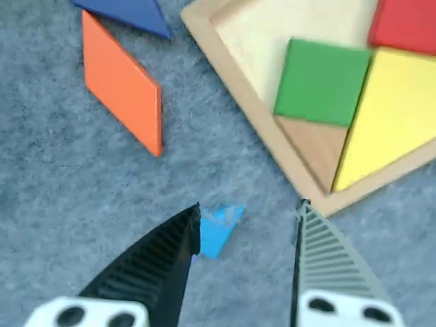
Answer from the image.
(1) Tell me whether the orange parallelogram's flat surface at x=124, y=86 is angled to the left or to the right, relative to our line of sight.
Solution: Left
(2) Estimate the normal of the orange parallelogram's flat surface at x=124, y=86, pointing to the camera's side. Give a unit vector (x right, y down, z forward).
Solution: (-0.10, 0.24, -0.97)
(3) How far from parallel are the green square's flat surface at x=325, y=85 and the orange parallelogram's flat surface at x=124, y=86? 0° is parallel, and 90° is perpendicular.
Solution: 2 deg
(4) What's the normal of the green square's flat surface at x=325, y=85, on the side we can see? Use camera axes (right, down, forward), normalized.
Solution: (-0.06, 0.23, -0.97)
